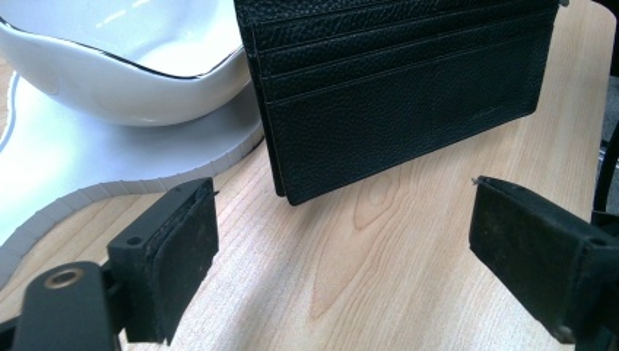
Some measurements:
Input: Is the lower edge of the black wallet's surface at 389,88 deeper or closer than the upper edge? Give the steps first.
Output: Normal (right, down, forward): [0.40, 0.44, -0.81]
Result: Deeper
